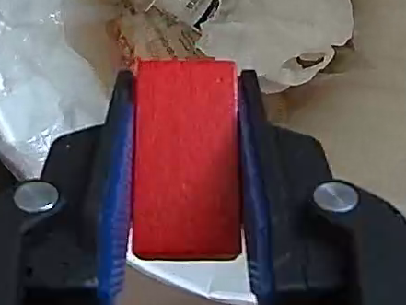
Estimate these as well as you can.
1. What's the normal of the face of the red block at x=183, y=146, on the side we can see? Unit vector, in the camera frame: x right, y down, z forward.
(0.02, -0.21, -0.98)
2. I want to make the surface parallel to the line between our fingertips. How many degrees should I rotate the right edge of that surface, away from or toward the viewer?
Turn it away from the viewer by 1 degree.
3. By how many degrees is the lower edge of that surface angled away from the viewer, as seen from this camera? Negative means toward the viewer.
-12
